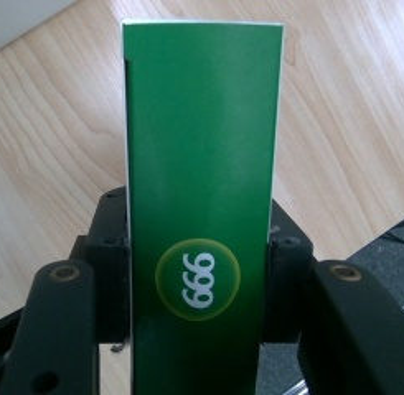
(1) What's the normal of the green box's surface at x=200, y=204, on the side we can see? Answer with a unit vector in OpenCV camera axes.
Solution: x=0.12, y=0.22, z=-0.97
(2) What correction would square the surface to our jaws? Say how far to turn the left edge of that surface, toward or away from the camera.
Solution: turn it toward the camera by 1°
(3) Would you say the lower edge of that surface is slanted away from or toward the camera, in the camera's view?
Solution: away
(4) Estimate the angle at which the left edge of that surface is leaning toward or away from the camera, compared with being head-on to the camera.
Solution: toward by 7°
